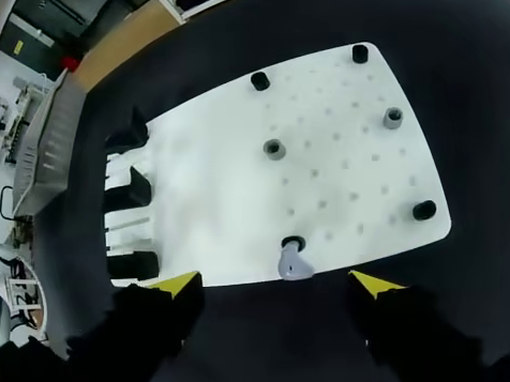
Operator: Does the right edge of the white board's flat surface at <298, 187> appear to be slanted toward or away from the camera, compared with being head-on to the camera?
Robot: Toward.
